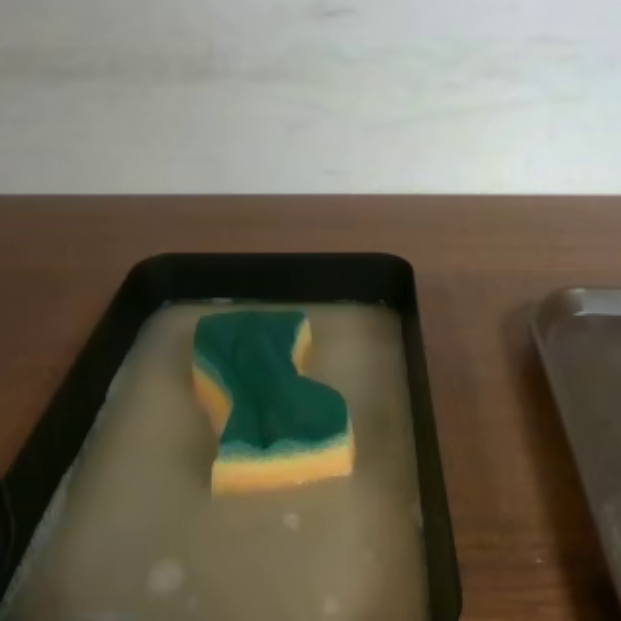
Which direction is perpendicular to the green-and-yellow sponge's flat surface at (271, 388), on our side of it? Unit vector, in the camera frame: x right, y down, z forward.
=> (-0.03, -0.82, -0.57)
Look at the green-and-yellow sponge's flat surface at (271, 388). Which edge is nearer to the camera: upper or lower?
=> Lower
